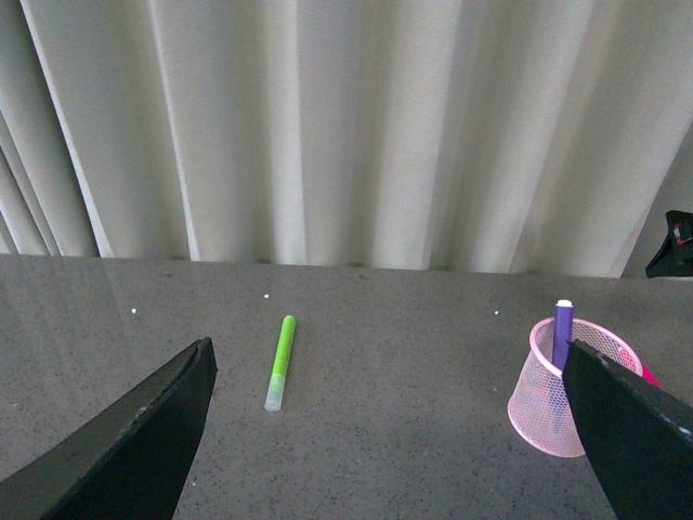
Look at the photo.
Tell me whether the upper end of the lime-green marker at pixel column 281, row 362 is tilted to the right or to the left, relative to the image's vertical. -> right
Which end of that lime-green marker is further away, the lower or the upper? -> upper
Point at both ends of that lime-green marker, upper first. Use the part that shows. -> column 290, row 315 and column 271, row 411
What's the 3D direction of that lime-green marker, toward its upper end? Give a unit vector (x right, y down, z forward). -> x=0.02, y=-0.52, z=0.85
